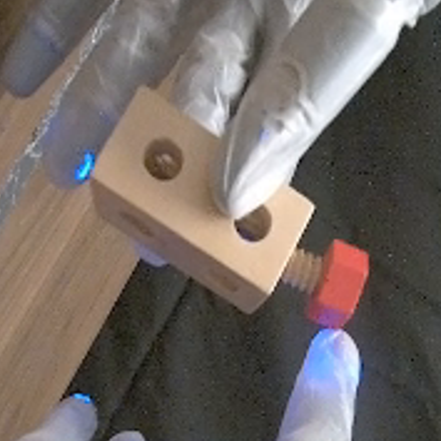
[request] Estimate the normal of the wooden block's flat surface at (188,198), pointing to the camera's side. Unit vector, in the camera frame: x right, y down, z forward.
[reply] (0.16, -0.32, -0.93)
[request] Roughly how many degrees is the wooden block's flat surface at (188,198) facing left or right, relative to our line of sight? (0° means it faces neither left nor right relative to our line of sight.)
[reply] 6 degrees right.
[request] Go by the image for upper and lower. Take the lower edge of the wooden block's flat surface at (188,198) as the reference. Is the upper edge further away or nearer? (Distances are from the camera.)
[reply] Further away.
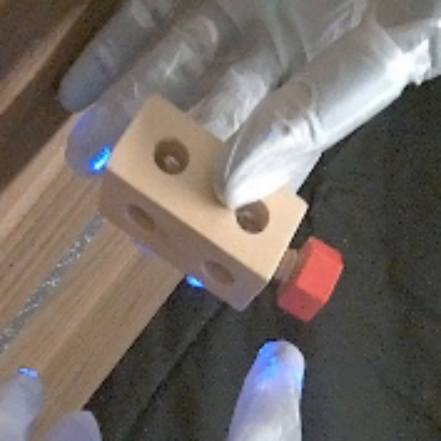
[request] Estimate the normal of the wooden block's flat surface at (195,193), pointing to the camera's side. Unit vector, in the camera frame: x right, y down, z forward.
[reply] (0.18, -0.40, -0.90)
